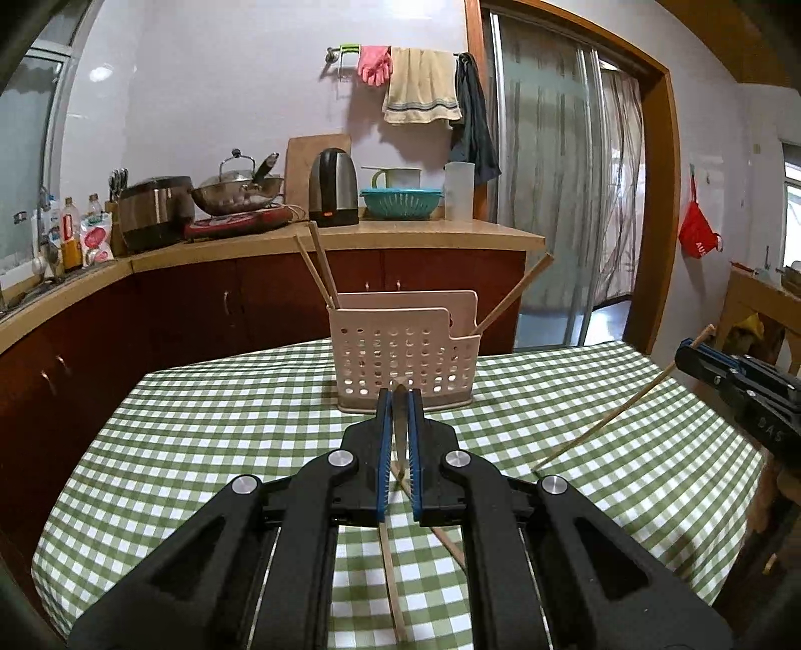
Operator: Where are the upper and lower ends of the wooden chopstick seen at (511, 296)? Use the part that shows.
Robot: (550, 254) and (471, 338)
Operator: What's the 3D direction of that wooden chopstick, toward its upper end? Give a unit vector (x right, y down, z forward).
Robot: x=0.49, y=-0.63, z=-0.59
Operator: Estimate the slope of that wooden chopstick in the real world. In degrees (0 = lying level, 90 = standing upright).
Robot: 55 degrees.
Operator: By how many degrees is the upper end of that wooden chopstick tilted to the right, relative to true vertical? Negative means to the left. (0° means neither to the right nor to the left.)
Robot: 35
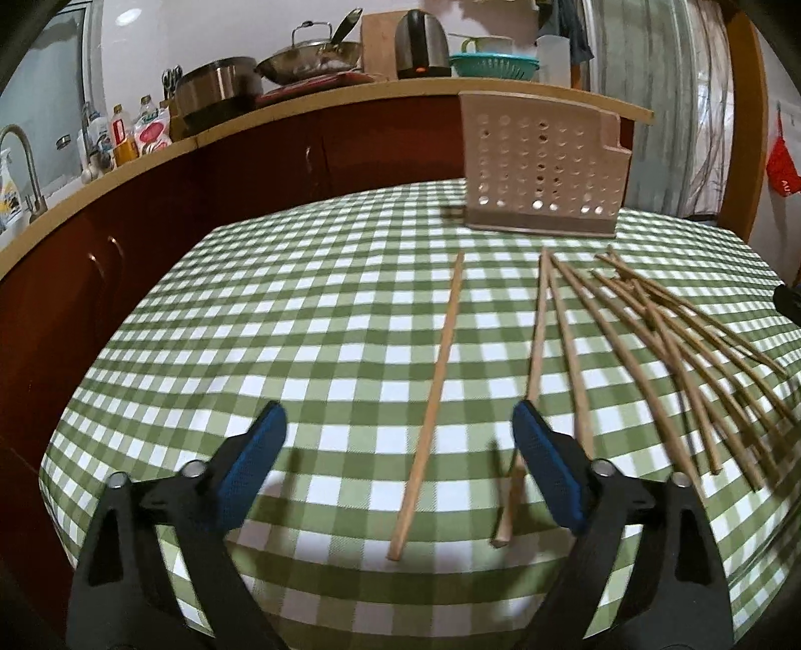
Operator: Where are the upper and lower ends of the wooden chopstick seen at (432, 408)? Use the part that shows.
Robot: (462, 251) and (393, 560)
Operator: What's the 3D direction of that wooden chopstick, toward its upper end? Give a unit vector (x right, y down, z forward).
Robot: x=0.24, y=-0.66, z=0.71
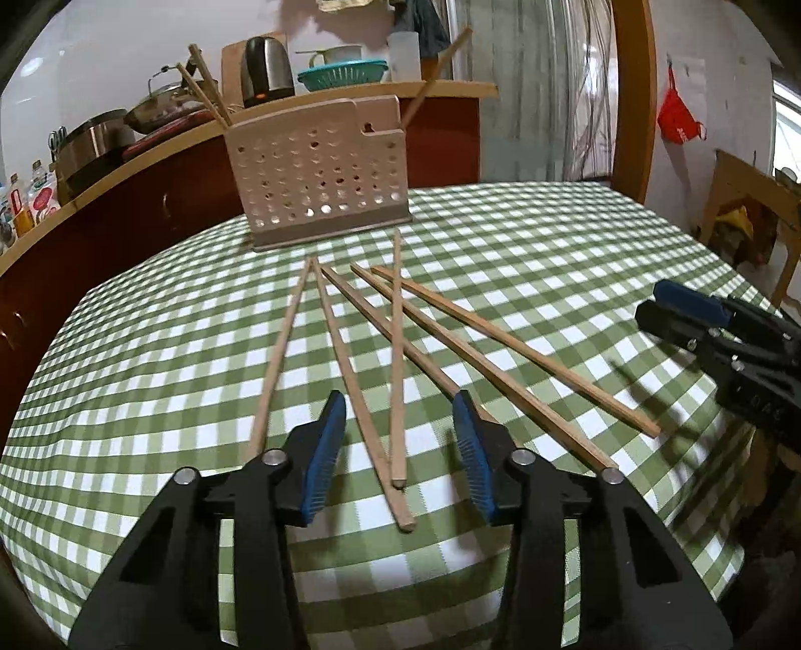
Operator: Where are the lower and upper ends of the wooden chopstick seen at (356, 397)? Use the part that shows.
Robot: (408, 532) and (313, 258)
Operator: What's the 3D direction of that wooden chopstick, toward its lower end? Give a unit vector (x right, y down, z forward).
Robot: x=0.35, y=0.58, z=-0.74
